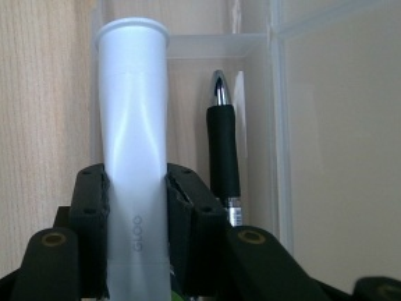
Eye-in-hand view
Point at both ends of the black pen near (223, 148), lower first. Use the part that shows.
(229, 225) and (217, 70)
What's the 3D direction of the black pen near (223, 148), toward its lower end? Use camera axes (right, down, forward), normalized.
(0.08, 0.99, -0.07)
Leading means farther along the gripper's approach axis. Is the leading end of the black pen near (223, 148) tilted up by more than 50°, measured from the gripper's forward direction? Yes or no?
Yes
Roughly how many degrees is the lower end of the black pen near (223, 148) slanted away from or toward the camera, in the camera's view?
4° toward
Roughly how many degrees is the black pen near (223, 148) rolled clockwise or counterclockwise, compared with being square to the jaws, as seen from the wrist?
4° counterclockwise
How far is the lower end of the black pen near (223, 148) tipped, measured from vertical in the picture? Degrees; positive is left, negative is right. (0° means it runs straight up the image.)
-4
